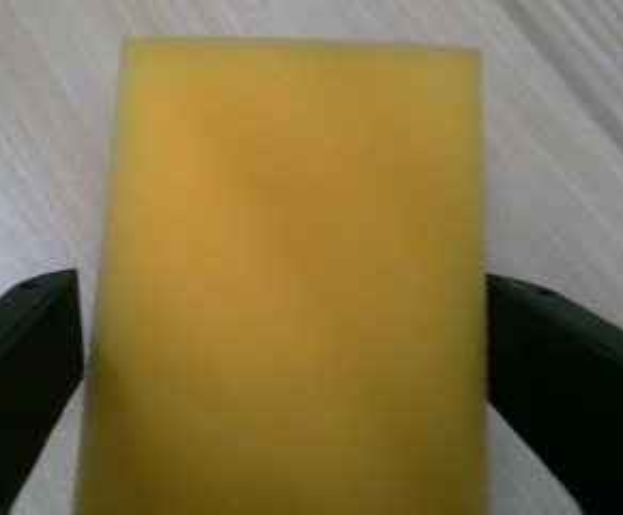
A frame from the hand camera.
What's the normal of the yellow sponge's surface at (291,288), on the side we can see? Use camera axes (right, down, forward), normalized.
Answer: x=0.16, y=-0.08, z=-0.98
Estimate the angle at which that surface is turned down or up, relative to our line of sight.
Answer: 1° up
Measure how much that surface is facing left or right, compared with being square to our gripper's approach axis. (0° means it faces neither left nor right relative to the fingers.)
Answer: 1° left
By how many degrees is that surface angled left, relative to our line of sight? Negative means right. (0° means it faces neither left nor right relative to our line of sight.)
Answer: -7
